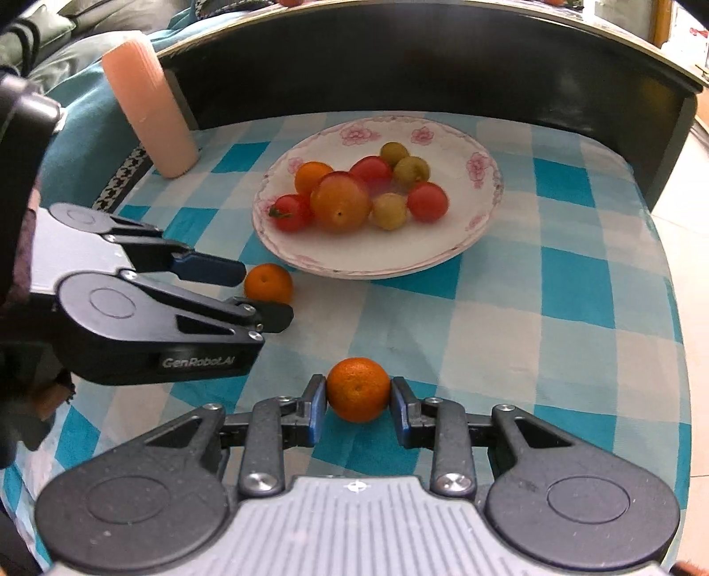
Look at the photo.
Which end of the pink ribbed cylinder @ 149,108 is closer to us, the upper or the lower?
upper
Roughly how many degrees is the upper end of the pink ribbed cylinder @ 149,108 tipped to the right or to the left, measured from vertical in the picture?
28° left
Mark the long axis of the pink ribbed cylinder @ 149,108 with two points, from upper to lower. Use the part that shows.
118,45 and 185,172
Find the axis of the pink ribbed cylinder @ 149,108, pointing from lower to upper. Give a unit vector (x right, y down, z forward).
[-0.13, -0.53, -0.84]
